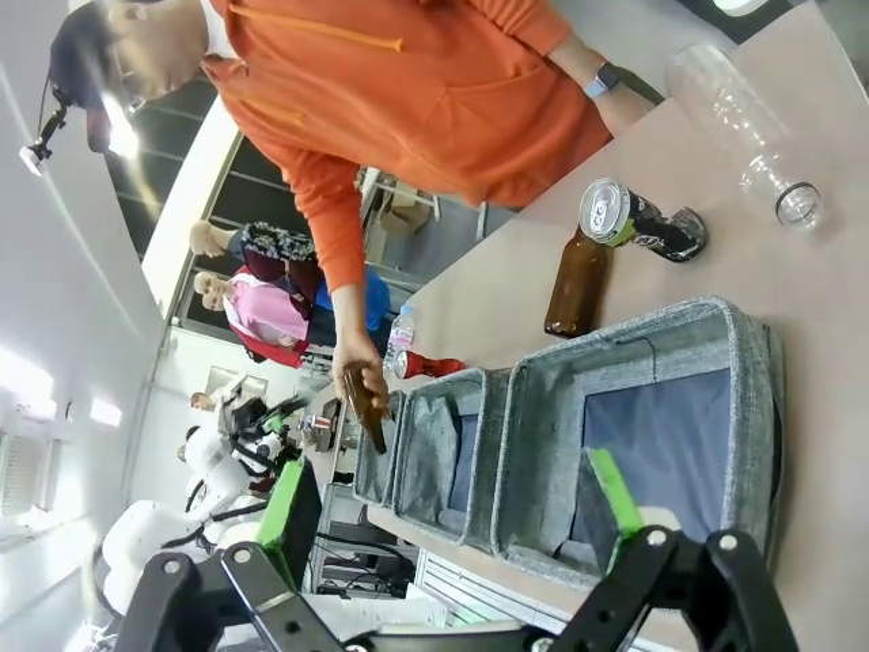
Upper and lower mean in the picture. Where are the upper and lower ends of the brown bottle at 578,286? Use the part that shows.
591,234 and 564,337
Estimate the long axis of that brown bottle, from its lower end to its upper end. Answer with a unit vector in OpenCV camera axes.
x=0.28, y=-0.96, z=0.02
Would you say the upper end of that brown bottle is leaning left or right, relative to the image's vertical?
Right
